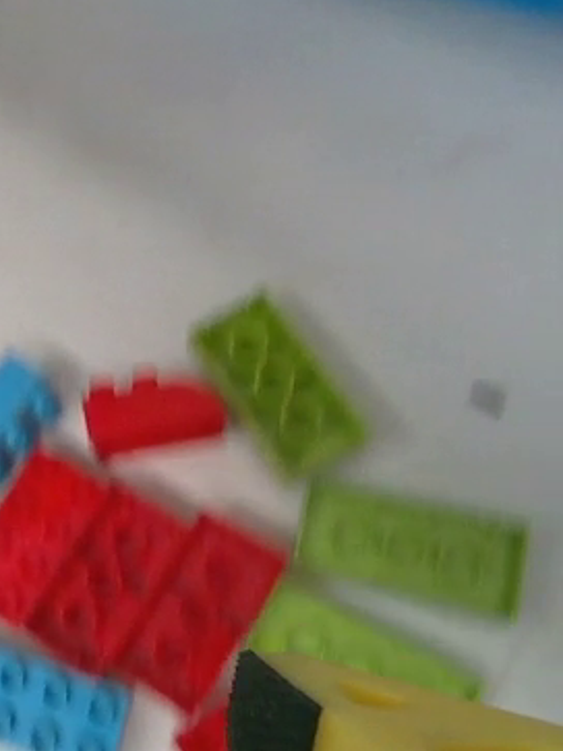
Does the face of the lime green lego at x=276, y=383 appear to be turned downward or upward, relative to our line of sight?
upward
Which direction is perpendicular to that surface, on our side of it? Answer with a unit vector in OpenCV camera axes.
(0.08, -0.28, -0.96)
